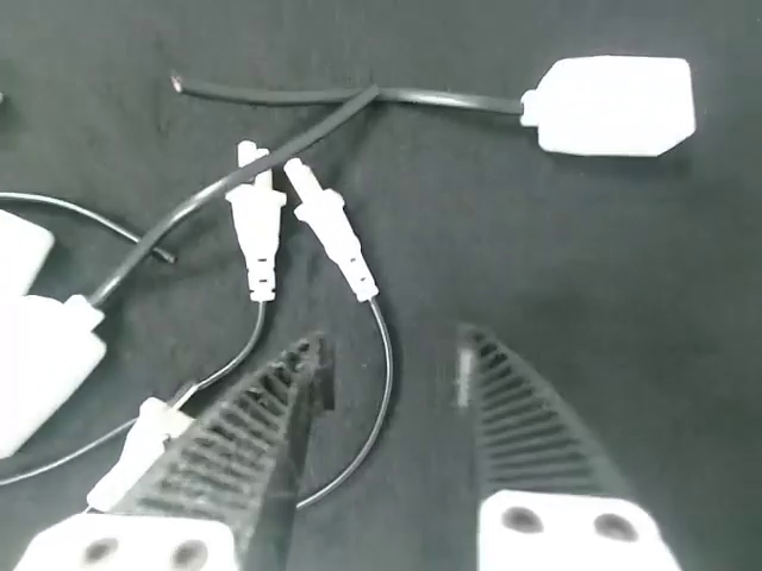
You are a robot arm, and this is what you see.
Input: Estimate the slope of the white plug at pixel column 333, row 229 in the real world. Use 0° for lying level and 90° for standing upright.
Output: 5 degrees
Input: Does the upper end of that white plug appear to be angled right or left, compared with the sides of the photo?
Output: Left
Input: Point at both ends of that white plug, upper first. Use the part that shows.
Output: column 293, row 158 and column 371, row 298
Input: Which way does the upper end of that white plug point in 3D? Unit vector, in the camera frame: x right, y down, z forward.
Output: (-0.48, -0.88, 0.03)
